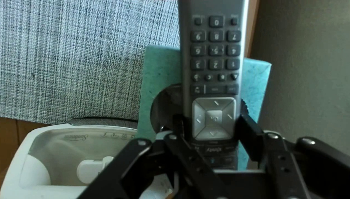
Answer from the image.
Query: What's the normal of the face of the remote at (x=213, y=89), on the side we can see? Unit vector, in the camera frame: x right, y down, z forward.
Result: [0.01, 0.21, -0.98]
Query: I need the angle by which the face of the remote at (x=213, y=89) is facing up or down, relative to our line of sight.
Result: down by 10°
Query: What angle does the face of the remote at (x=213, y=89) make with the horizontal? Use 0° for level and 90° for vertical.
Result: 6°
